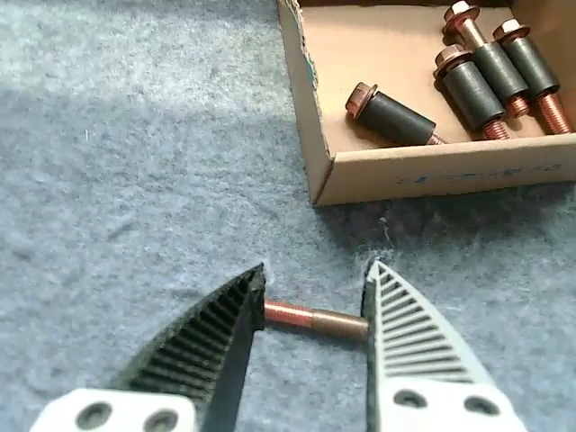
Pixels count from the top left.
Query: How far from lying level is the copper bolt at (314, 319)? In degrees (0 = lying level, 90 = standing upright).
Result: 4°.
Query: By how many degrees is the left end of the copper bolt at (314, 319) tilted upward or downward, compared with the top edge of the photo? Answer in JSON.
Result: {"direction": "up", "degrees": 11}
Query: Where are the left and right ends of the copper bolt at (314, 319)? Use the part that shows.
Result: (263, 309) and (367, 329)
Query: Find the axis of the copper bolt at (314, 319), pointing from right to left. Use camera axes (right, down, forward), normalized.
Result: x=-0.98, y=-0.18, z=0.05
